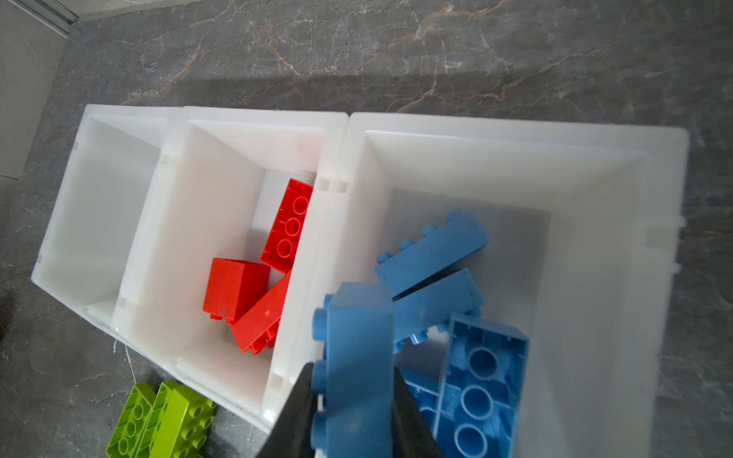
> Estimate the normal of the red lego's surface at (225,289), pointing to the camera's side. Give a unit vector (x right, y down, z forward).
(-0.27, -0.17, -0.95)
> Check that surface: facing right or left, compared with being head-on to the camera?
left
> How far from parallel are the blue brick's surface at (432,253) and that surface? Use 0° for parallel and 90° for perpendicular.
1°
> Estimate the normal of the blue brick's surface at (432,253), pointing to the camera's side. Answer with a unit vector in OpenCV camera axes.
(-0.28, -0.16, -0.94)
